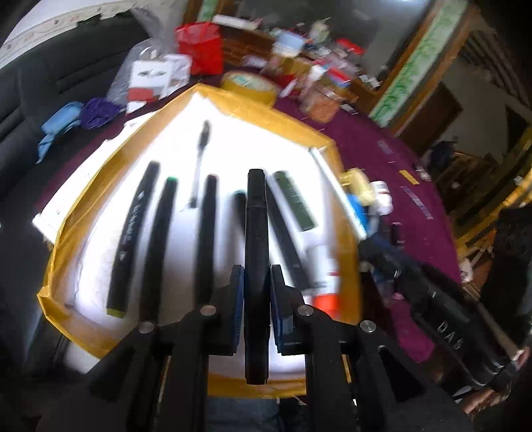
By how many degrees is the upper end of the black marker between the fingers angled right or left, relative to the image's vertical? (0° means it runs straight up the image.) 0 degrees
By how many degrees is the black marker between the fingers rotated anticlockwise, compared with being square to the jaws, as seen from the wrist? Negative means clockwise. 0
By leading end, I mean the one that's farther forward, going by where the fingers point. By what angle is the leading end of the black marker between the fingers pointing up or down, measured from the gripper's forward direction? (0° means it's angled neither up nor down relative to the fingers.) 47 degrees up
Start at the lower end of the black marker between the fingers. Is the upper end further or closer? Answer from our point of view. Further
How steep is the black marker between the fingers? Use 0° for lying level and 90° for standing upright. 5 degrees
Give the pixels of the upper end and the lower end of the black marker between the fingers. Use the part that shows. x=256, y=168 and x=257, y=384
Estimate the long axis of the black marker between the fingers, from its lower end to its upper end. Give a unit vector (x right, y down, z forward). x=-0.02, y=-0.88, z=0.48
